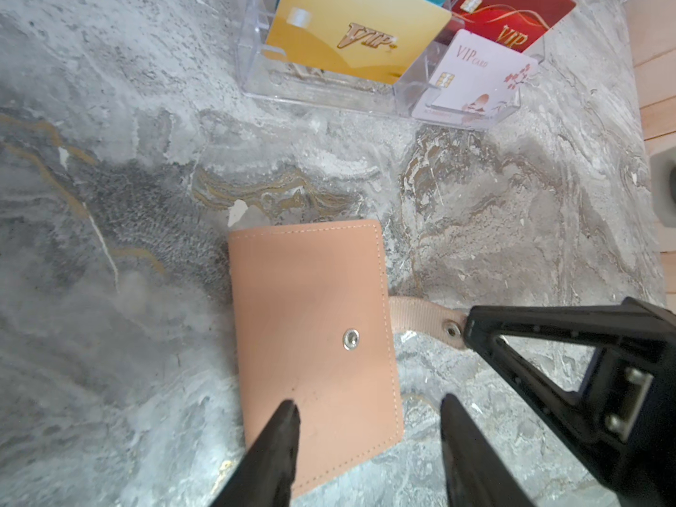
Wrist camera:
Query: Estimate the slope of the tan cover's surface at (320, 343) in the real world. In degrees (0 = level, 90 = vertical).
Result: 6 degrees
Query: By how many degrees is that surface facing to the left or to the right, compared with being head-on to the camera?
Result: 21 degrees right
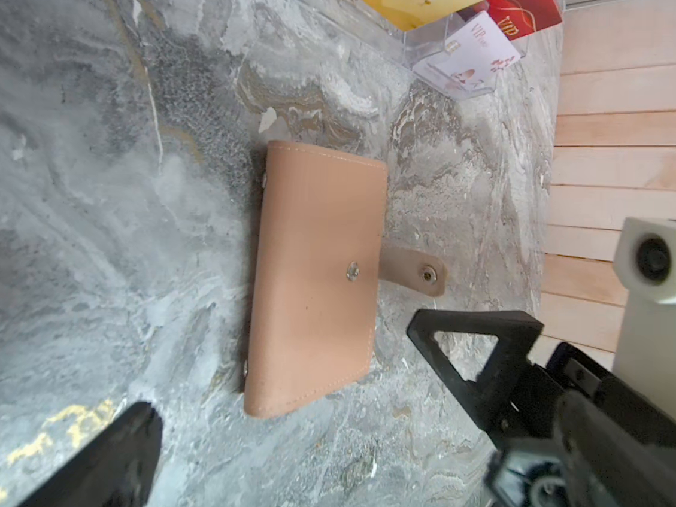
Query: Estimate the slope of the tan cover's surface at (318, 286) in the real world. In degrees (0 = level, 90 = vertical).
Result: 5 degrees
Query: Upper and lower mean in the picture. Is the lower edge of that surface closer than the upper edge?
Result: no
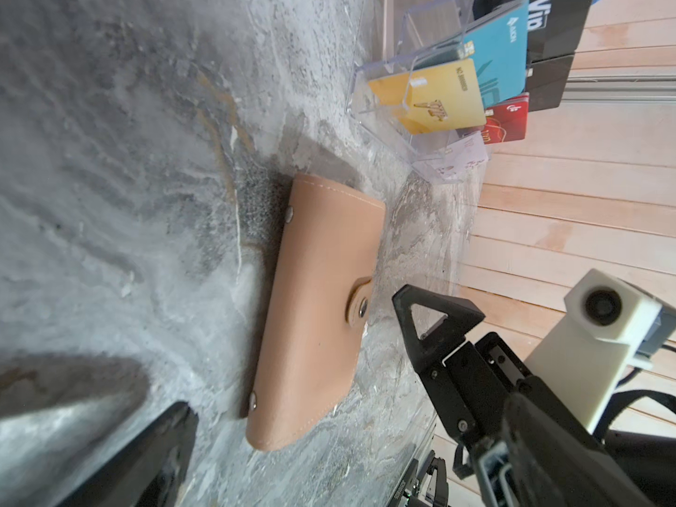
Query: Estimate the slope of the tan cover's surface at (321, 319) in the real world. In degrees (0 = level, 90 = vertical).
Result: 4 degrees
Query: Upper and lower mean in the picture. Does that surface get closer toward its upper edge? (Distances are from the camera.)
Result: yes
